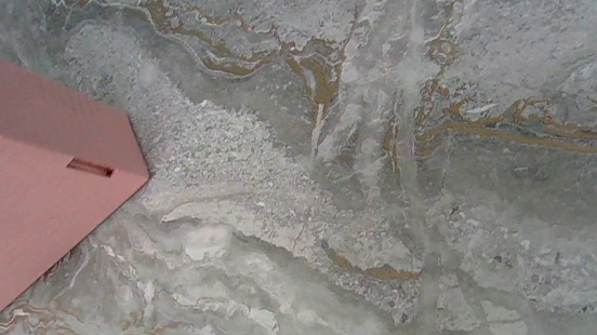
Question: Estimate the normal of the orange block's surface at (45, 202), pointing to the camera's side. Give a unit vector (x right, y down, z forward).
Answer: (0.52, 0.77, -0.38)

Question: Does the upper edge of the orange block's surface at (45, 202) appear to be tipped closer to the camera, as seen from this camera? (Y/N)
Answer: Y

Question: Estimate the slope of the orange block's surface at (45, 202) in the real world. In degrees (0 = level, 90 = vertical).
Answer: 86°

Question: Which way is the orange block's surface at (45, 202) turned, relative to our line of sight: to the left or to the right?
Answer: right

